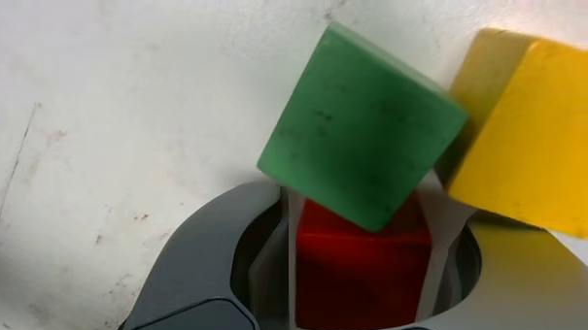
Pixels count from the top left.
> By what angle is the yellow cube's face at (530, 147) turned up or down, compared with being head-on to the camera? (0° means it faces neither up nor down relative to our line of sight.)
12° down.
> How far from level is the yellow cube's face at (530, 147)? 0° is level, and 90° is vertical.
9°.
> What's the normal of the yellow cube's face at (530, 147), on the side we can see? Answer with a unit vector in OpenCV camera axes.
x=-0.17, y=0.21, z=-0.96
